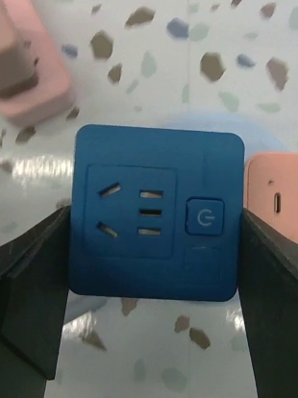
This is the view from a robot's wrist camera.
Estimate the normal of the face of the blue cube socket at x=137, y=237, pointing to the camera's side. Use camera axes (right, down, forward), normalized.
(-0.02, -0.03, -1.00)

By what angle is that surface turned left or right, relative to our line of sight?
Left by 3 deg.

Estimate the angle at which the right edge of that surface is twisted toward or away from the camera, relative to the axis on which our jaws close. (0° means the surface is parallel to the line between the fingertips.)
0 deg.

